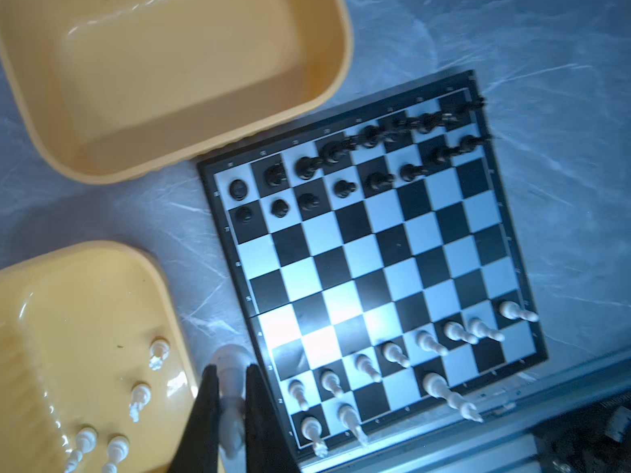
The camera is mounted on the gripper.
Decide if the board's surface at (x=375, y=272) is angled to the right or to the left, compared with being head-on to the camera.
to the right

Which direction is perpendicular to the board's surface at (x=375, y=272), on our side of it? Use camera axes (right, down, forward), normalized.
(0.35, 0.06, -0.93)

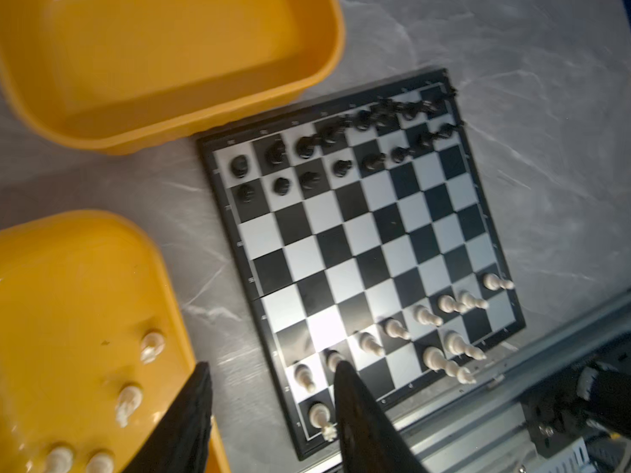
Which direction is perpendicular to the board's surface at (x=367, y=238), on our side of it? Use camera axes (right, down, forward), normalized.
(0.35, 0.01, -0.94)

